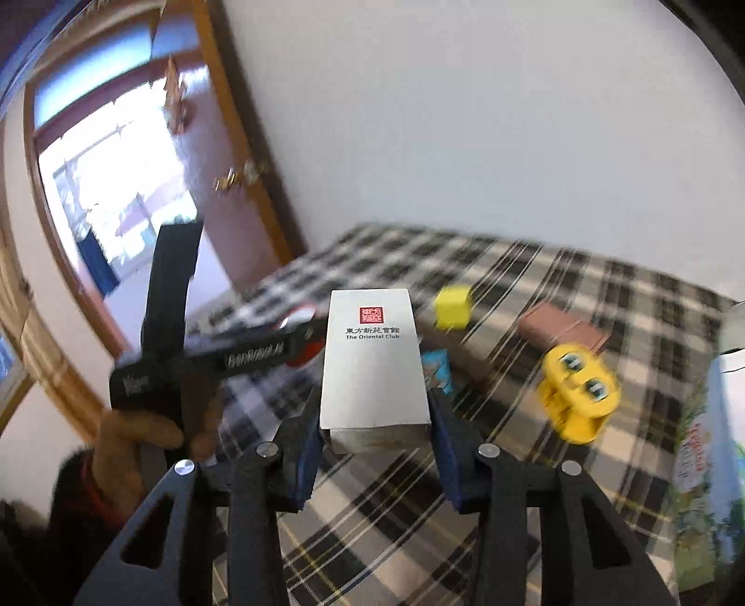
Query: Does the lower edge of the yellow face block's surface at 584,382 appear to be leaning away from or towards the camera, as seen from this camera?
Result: Towards the camera
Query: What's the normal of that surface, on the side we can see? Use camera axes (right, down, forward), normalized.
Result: (-0.26, -0.81, -0.53)
